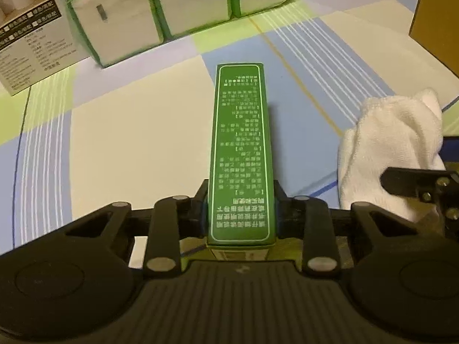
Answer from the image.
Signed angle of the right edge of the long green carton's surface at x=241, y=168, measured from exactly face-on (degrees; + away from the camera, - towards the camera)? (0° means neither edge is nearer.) -3
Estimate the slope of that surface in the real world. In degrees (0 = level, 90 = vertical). 3 deg
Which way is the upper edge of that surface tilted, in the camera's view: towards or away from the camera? Away from the camera
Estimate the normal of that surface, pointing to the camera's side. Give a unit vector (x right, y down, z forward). (-0.08, -0.47, -0.88)
